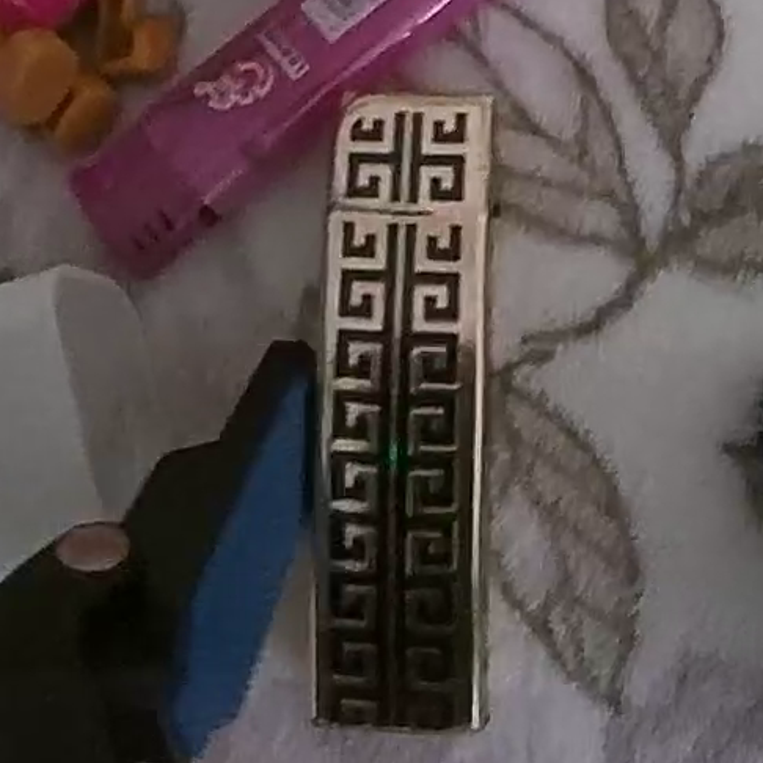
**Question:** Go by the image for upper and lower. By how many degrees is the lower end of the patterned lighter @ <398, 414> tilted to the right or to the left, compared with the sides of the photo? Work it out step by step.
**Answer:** Ends: lower <392, 730>; upper <414, 95>
Result: 2 degrees left

